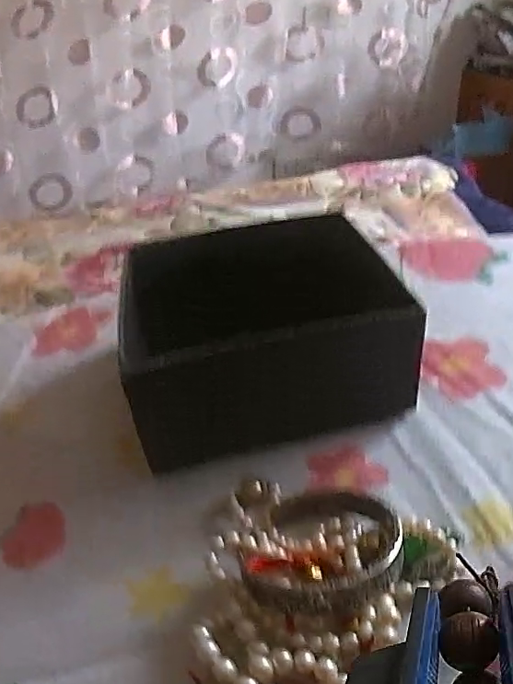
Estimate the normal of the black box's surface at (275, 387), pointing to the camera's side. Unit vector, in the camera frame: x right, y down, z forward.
[0.20, 0.52, -0.83]

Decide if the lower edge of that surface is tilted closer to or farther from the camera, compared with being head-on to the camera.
Farther from the camera.

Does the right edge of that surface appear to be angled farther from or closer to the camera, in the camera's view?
Farther from the camera.

